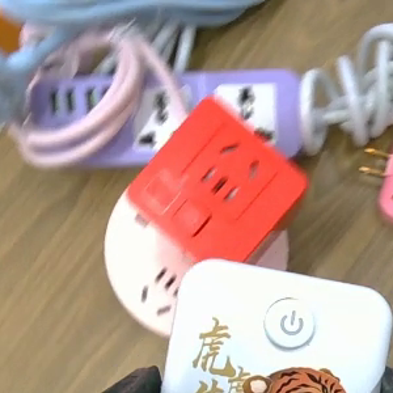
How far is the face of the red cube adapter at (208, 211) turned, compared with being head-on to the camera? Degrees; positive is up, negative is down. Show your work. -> Normal (right, down, forward): (-0.17, -0.21, -0.96)
Result: 11
